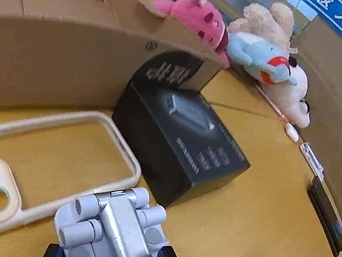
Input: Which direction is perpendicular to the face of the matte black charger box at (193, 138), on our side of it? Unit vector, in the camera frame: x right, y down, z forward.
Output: (0.54, -0.63, -0.56)
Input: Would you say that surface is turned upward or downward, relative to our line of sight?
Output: Up
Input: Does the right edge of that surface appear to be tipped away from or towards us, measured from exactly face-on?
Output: Away
